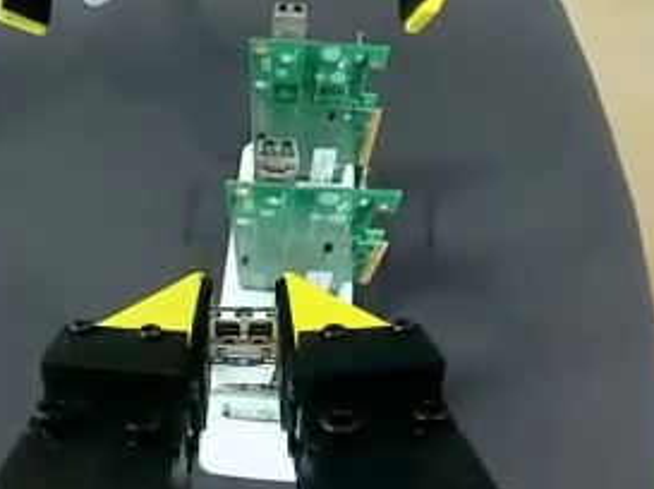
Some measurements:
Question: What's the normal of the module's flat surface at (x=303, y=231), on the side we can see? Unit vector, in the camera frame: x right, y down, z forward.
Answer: (0.01, 0.86, -0.52)

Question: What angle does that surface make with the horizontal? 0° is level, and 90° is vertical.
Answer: 83 degrees

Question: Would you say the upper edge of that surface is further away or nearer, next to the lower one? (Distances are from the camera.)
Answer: Nearer

